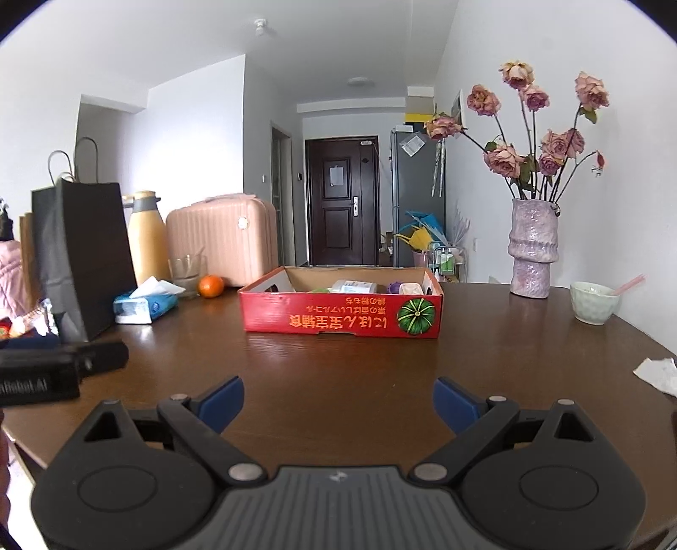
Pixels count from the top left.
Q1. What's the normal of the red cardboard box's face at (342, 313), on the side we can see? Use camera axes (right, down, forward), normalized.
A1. x=-0.17, y=0.24, z=-0.95

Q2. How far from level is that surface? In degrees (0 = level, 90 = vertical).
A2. 88°

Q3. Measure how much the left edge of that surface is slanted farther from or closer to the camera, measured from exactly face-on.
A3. 10° farther

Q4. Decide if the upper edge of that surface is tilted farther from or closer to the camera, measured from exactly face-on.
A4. closer

